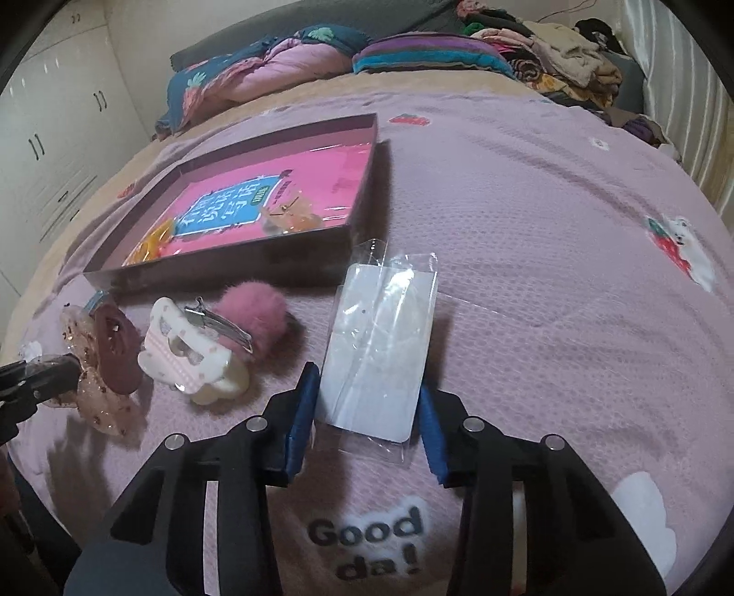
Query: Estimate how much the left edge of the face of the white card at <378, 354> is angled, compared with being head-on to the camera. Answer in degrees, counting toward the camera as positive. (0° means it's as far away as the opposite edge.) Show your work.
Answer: Normal (right, down, forward): x=-0.16, y=-0.39, z=-0.91
Result: -7
